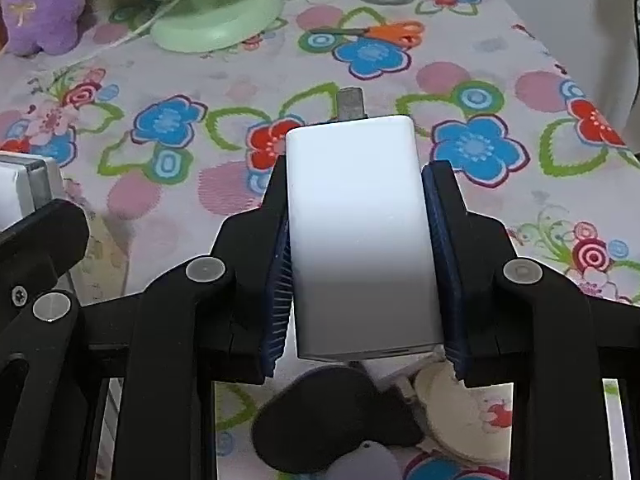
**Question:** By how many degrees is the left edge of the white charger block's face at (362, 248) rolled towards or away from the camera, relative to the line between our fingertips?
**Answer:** 7° away

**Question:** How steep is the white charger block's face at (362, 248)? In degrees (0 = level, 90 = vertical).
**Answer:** 25°

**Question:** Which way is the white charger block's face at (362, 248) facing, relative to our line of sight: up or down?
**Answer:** up

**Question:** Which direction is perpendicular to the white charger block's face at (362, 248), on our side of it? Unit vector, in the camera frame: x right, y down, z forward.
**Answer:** [-0.19, -0.18, -0.96]

